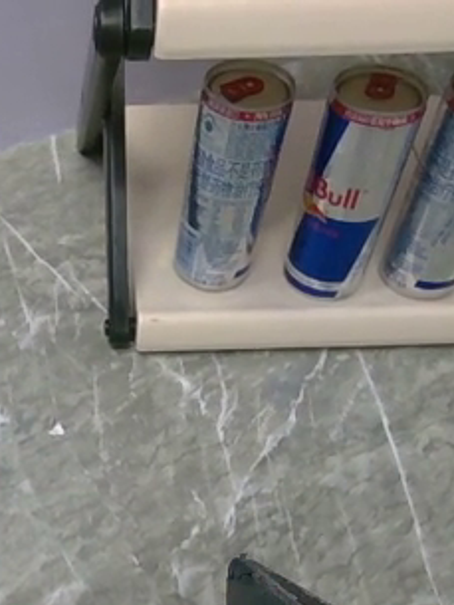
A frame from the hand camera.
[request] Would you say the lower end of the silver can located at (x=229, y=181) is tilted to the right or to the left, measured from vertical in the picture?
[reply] to the left
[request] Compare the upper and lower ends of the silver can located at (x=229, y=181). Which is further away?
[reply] the lower end
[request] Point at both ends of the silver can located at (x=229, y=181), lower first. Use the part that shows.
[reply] (x=203, y=289) and (x=257, y=63)
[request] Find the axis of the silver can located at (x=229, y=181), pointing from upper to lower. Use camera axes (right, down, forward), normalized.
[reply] x=-0.19, y=0.73, z=0.65
